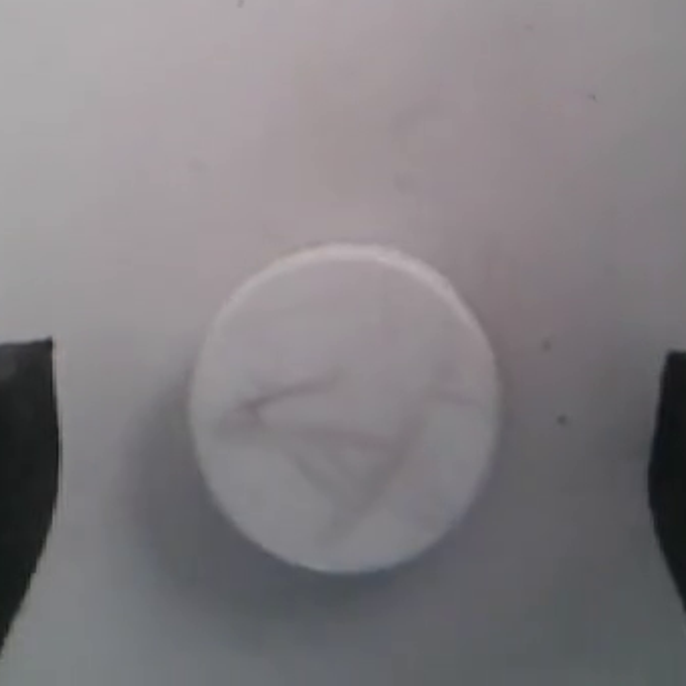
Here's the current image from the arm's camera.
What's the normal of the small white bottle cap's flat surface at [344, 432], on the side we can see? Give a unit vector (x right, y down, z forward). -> x=-0.07, y=0.05, z=-1.00
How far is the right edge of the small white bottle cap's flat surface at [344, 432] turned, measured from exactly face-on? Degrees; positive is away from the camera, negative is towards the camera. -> -4
